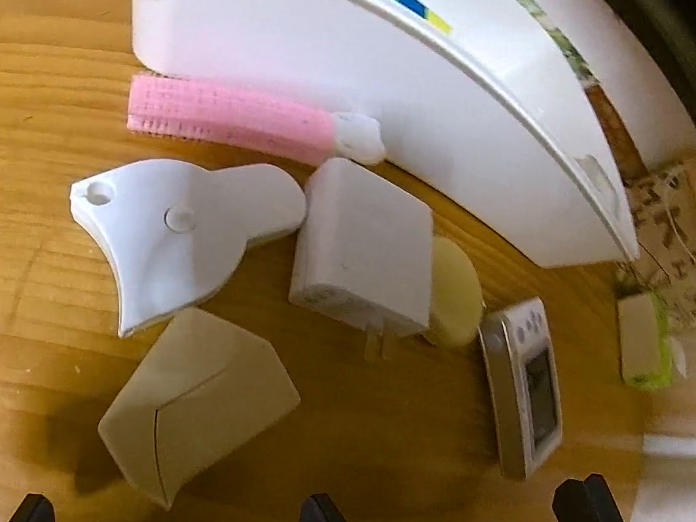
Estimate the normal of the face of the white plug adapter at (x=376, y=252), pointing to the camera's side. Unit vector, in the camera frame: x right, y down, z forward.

[0.56, -0.28, -0.78]

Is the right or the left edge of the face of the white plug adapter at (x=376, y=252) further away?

Right

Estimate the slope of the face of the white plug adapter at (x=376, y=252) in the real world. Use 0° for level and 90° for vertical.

1°

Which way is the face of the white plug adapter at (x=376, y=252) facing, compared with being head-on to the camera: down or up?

Up

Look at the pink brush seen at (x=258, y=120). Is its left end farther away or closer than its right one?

Closer

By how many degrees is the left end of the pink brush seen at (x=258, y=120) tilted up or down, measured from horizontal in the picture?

11° up

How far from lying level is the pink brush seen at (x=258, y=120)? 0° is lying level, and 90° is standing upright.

5°

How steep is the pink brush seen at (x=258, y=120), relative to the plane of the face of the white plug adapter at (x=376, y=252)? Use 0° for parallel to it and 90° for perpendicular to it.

5°

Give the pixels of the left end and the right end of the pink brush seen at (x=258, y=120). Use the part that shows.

(x=128, y=105) and (x=385, y=155)

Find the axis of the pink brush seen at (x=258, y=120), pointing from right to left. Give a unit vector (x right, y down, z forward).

[-0.88, -0.16, -0.45]

